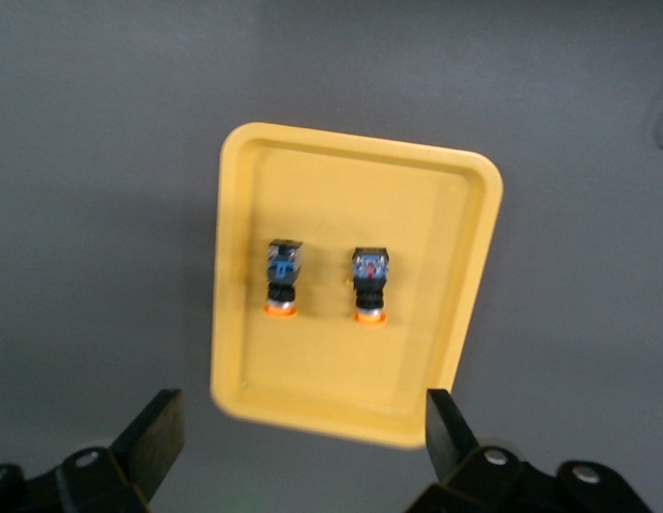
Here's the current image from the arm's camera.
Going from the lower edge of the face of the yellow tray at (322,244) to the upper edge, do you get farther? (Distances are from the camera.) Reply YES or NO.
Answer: NO
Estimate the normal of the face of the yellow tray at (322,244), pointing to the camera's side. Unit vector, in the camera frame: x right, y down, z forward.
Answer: x=-0.08, y=0.30, z=-0.95
